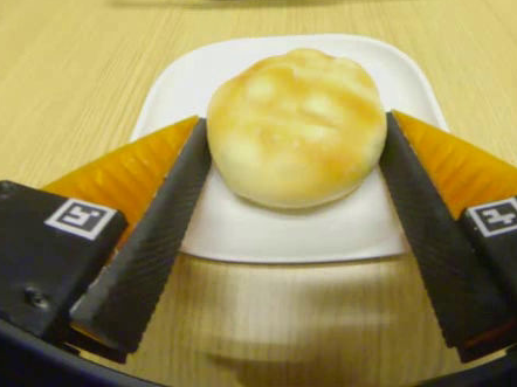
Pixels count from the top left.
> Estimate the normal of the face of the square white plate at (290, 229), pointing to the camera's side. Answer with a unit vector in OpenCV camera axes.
(-0.10, -0.36, -0.93)
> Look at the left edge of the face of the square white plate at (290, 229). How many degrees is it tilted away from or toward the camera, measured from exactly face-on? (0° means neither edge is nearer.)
2° away from the camera
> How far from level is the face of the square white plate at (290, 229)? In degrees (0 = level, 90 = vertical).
3°
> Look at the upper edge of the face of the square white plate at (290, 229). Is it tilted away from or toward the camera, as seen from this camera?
Away from the camera
